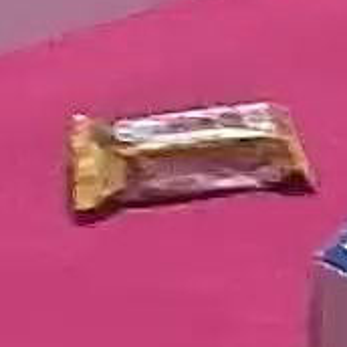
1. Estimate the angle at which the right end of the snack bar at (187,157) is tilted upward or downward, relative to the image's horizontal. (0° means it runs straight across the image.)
7 deg up
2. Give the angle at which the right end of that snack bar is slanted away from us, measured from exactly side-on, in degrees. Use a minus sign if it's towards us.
4
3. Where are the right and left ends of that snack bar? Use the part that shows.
(309,141) and (64,172)
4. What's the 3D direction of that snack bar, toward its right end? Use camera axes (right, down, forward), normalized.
x=0.99, y=-0.12, z=0.06
